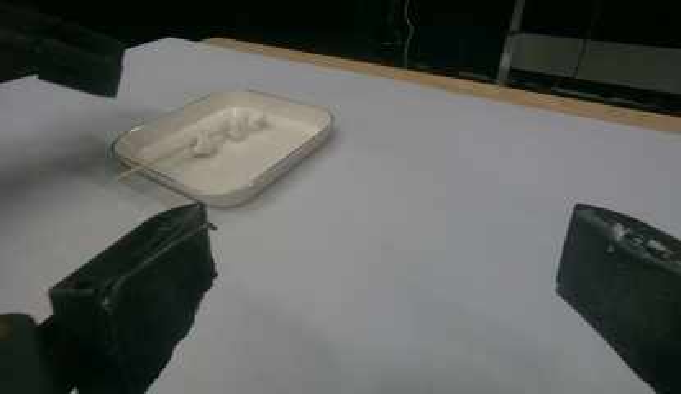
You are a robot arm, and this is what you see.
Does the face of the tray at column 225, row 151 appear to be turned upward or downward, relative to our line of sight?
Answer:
upward
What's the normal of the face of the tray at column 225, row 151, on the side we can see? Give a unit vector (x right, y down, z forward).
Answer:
(-0.03, -0.78, -0.62)
